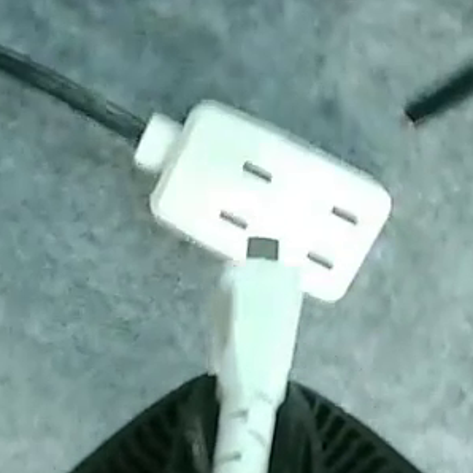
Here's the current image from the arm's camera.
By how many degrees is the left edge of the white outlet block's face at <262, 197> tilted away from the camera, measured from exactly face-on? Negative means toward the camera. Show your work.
Normal (right, down, forward): x=-0.10, y=0.27, z=-0.96
Result: 4
